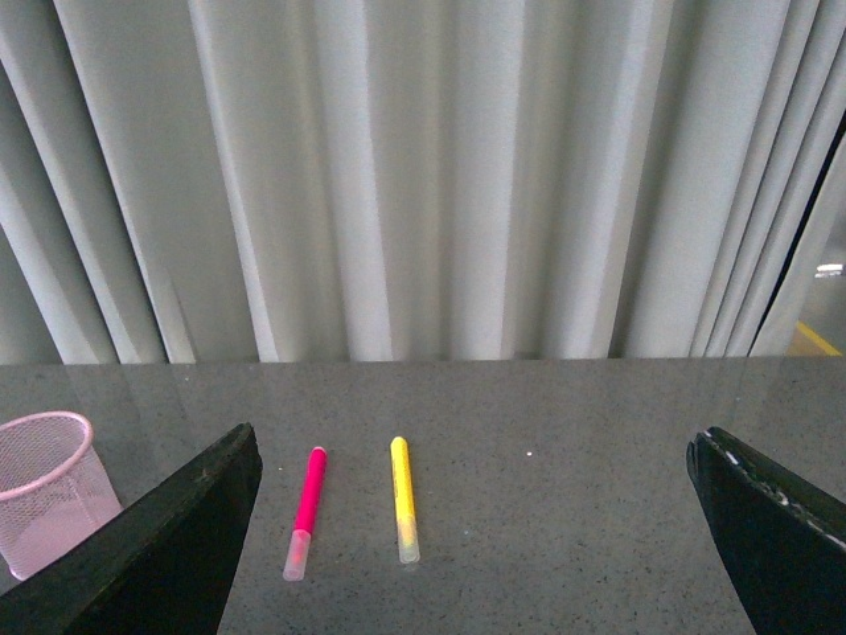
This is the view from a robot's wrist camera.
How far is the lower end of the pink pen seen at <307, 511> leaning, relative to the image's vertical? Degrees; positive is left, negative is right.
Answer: 12
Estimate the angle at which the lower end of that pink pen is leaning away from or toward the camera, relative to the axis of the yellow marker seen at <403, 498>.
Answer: 5 deg away
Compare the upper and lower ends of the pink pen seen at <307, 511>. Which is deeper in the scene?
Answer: upper
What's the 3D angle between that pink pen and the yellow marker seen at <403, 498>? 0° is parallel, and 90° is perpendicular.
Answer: 7 deg
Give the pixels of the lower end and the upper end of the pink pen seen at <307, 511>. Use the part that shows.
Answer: <292, 580> and <321, 447>
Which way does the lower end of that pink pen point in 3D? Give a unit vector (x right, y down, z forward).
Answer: [-0.01, 0.56, -0.83]
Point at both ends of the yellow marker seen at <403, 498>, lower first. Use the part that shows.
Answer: <410, 563> and <398, 437>
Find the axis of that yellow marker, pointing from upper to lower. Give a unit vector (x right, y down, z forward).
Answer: [0.11, 0.51, -0.86]
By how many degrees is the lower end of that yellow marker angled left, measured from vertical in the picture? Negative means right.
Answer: -6
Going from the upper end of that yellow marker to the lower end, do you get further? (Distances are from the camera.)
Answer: nope
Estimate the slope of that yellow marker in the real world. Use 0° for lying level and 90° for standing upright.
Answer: 4 deg
